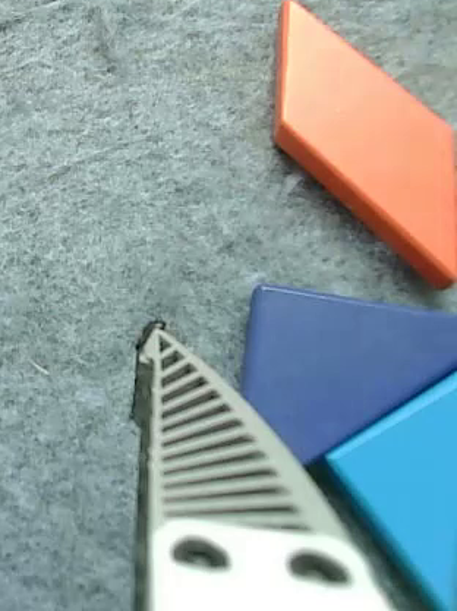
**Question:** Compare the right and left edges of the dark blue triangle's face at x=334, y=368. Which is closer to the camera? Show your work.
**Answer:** Normal (right, down, forward): [0.13, -0.19, -0.97]
Result: The left edge

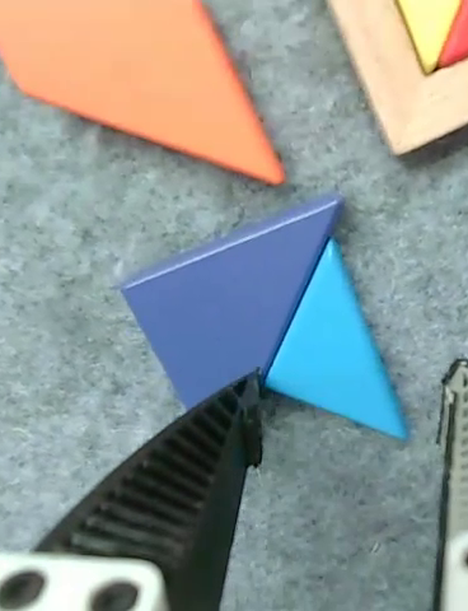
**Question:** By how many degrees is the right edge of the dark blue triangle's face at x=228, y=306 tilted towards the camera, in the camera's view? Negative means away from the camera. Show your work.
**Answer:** Normal (right, down, forward): [-0.13, 0.36, -0.92]
Result: 9

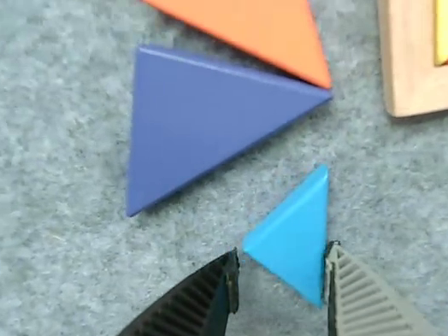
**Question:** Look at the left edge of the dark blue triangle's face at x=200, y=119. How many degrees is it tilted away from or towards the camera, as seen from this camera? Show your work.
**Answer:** Normal (right, down, forward): [-0.11, 0.38, -0.92]
Result: 10 degrees away from the camera

